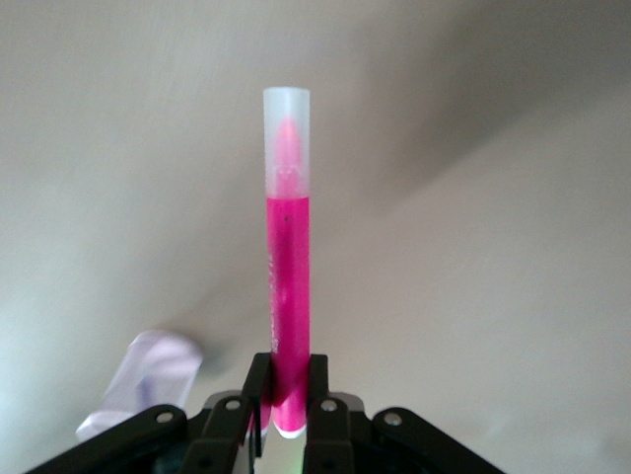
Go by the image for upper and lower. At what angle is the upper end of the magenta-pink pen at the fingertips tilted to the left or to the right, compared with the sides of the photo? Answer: To the left by 1 degree.
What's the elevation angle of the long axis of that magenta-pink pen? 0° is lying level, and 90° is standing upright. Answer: 26 degrees.
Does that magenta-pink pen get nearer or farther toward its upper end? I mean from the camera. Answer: Nearer.
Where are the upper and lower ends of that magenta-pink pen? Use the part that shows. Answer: x=285, y=87 and x=293, y=437
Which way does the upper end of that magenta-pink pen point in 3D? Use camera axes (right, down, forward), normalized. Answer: x=0.00, y=-0.97, z=-0.25
